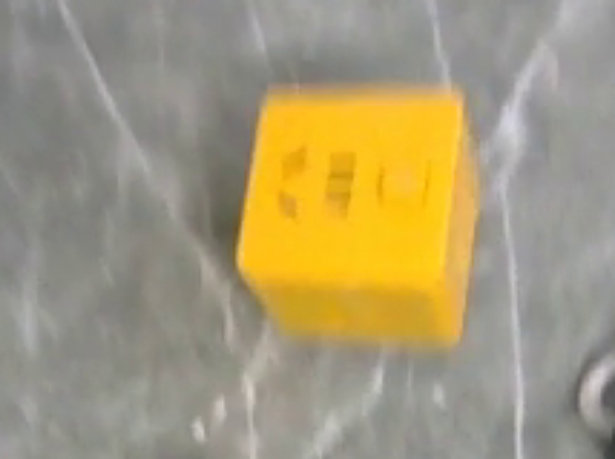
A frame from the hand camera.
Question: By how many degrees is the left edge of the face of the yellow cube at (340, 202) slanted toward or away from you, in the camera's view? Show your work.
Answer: Normal (right, down, forward): [-0.20, -0.38, -0.90]
Result: 12 deg away from me

